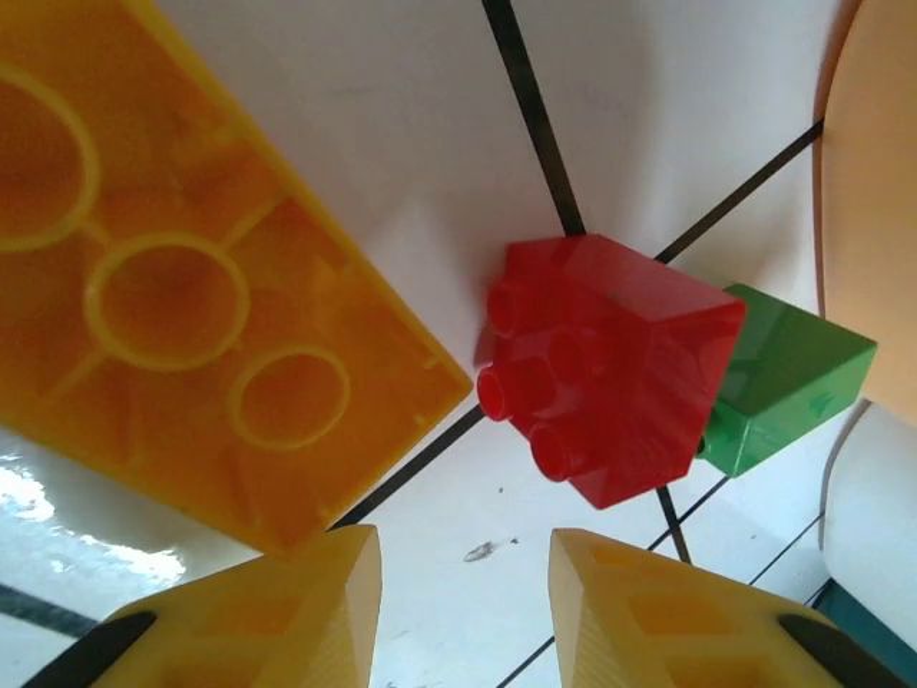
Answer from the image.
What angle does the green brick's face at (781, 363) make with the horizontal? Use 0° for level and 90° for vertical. 86°
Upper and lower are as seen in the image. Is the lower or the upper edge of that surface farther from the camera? Upper
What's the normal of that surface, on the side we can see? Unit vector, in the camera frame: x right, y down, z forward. (-0.06, -0.79, -0.61)
